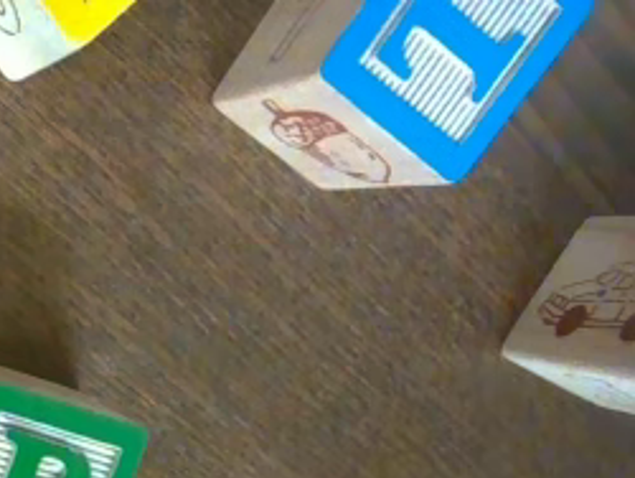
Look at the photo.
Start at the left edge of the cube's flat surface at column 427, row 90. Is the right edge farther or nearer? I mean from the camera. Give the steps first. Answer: Normal (right, down, forward): [0.56, 0.04, -0.83]
Result: Farther
